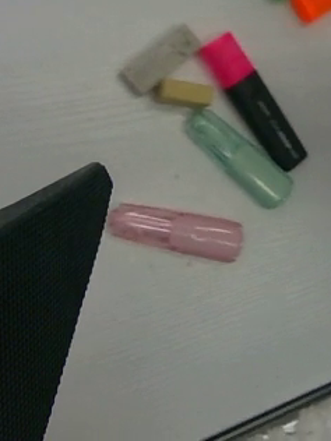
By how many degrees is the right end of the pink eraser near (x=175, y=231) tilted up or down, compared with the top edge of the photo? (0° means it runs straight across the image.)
11° down
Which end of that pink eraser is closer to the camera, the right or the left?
the left end
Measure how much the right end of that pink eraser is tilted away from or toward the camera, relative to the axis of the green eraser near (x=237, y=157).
3° away from the camera
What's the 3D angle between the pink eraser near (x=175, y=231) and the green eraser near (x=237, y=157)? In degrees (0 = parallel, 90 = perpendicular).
30°
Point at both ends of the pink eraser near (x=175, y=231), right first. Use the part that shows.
(x=242, y=245) and (x=107, y=217)
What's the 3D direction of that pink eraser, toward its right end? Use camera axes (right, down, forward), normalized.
(0.96, 0.22, 0.18)
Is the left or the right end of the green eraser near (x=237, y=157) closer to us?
the left end
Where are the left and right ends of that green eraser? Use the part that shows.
(x=191, y=112) and (x=283, y=202)
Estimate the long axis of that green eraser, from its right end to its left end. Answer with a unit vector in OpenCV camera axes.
(-0.73, -0.68, -0.13)
